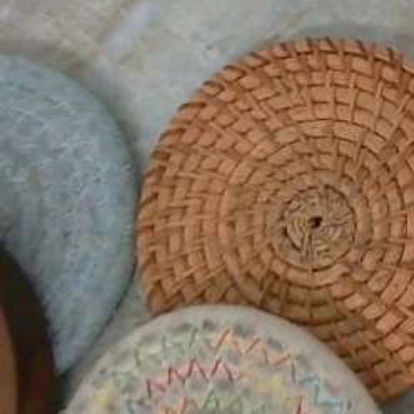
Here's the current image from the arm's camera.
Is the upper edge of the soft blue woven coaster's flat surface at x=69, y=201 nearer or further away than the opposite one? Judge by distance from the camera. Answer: Further away.
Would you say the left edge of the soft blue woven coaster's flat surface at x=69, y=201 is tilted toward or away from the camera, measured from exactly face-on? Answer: Away.
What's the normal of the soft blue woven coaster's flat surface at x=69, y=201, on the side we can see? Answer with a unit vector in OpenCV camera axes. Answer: (-0.53, -0.15, -0.83)
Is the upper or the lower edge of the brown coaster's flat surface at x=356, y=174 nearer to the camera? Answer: Lower.
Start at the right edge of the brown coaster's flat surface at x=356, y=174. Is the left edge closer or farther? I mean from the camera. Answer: Farther.
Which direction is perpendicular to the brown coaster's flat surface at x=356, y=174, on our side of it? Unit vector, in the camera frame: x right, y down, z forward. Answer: (-0.56, -0.12, -0.82)
